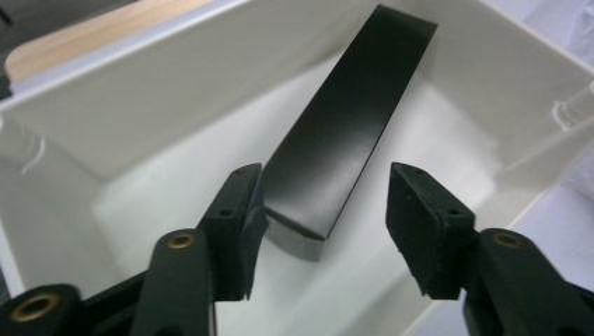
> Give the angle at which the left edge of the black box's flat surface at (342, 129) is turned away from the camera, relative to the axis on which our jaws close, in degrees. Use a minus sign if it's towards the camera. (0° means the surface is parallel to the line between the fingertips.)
-2
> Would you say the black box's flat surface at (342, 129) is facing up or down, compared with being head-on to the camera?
up
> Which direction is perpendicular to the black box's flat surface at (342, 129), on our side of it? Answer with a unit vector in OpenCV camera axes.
(0.03, -0.44, -0.90)
